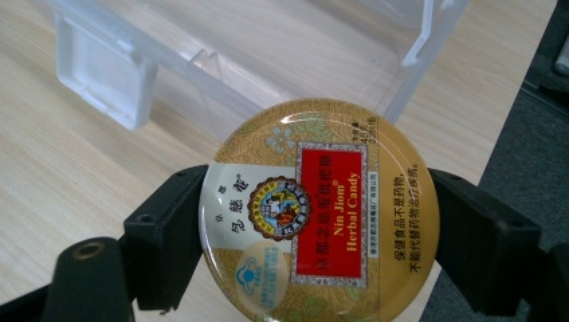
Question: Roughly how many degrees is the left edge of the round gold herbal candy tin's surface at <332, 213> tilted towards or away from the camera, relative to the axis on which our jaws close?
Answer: Away from the camera by 1°

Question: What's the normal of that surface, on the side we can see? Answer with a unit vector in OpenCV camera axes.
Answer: (-0.01, -0.17, -0.99)

